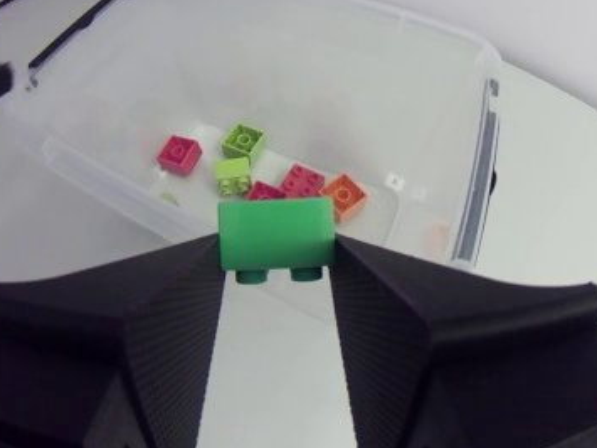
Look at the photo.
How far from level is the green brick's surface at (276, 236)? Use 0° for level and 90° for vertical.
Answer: 24 degrees
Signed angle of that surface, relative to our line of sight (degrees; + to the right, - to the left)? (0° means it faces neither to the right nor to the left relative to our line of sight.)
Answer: 0
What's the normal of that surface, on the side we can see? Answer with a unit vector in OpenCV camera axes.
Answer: (0.05, -0.02, -1.00)
